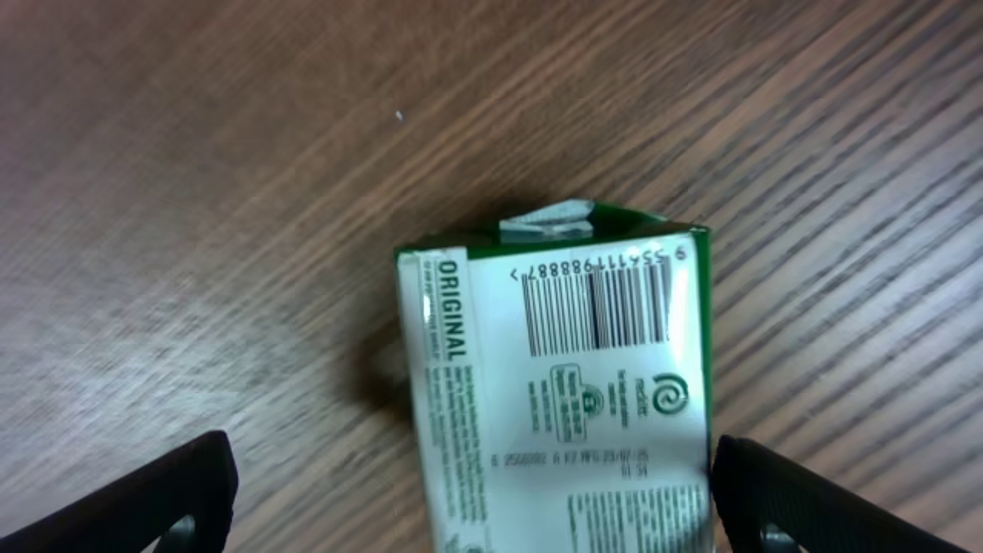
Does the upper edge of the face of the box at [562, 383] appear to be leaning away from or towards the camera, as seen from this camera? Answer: Towards the camera
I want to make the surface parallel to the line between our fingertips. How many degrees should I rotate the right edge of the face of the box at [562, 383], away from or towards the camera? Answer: Turn it away from the camera by 3 deg
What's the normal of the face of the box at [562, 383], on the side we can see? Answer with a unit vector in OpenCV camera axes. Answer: [-0.04, 0.15, -0.99]
